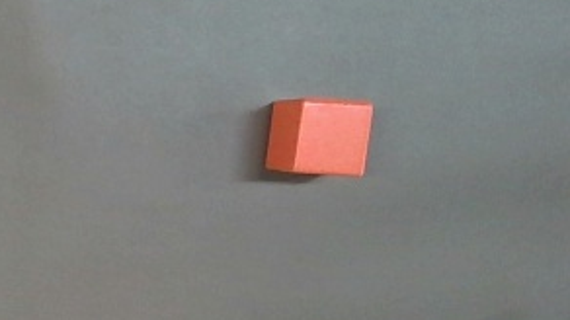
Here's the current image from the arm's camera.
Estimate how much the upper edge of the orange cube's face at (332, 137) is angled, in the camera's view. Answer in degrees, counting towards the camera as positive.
-3
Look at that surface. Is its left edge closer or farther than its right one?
closer
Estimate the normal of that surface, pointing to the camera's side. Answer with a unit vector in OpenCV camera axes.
(0.37, -0.03, -0.93)
